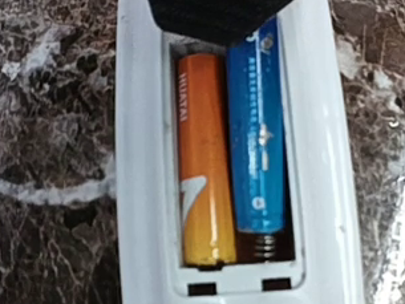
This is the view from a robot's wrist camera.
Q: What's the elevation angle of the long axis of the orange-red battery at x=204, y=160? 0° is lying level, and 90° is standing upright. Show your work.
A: Ends: upper x=200, y=54; lower x=209, y=266
Axis, lower to upper (right, down, forward): [-0.04, -0.97, 0.24]
Up: [-0.07, -0.26, -0.96]
Result: 1°
